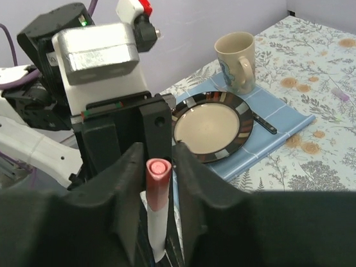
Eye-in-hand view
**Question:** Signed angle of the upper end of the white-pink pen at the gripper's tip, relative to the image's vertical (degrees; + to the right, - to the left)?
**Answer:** 2

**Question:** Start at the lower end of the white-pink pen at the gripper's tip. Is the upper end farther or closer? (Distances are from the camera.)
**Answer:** closer

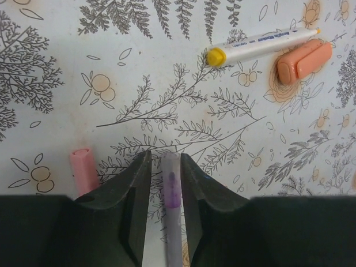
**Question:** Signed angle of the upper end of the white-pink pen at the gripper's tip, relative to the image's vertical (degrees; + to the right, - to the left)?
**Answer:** -3

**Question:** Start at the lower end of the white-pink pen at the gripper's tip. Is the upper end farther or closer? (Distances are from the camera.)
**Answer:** closer

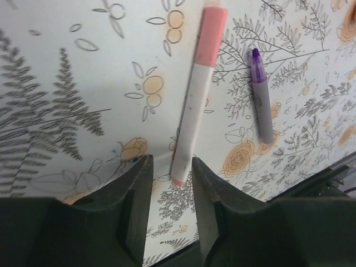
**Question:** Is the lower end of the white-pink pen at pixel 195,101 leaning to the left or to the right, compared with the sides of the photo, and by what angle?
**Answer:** 13 degrees left

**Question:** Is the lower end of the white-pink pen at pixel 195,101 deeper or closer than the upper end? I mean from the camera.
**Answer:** deeper

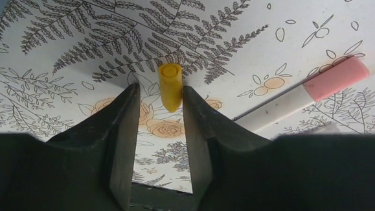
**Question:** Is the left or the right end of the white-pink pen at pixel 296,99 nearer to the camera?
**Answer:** right

